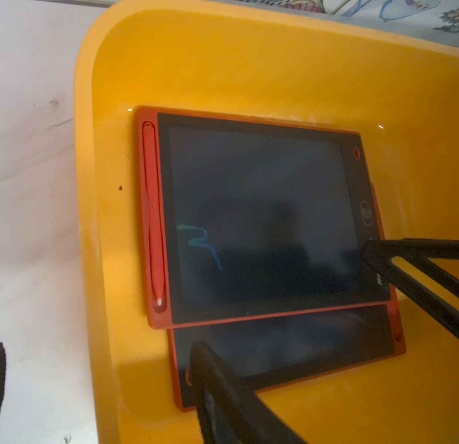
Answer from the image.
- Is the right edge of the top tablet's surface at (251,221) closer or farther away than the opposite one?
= farther away
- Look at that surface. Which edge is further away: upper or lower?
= the upper edge
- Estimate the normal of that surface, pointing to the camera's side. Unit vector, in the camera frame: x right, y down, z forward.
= (0.67, -0.13, -0.74)
